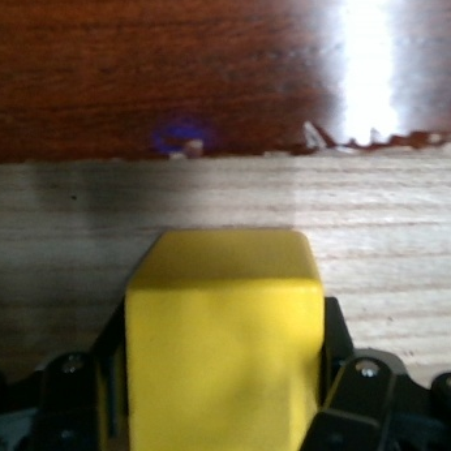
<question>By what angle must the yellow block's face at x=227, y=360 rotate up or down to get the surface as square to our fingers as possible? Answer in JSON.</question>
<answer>{"turn": "down", "degrees": 4}</answer>
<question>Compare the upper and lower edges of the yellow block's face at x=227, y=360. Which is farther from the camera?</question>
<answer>lower</answer>
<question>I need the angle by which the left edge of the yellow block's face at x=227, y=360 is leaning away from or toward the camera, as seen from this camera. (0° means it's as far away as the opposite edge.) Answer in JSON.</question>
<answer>{"direction": "none", "degrees": 0}</answer>
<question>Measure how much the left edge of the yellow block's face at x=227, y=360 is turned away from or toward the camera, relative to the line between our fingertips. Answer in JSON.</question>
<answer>{"direction": "toward", "degrees": 4}</answer>
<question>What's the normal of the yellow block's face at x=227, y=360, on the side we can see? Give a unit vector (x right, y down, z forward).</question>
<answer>[-0.01, 0.21, -0.98]</answer>
